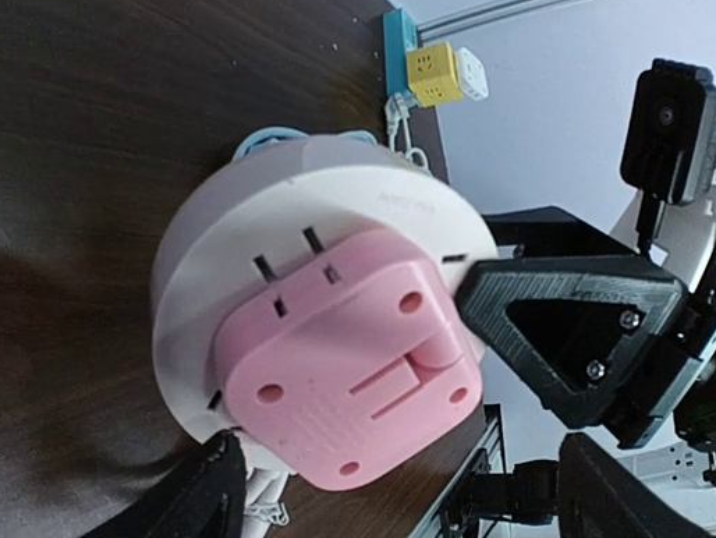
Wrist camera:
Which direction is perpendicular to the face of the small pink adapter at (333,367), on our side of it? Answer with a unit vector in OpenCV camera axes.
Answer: x=0.30, y=0.45, z=-0.84
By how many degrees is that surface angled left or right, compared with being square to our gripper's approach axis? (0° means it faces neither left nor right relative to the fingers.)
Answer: Right by 22 deg.
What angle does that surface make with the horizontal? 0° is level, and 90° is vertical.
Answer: 52 deg.
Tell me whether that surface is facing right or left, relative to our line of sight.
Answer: Right.
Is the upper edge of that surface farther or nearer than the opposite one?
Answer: Nearer.
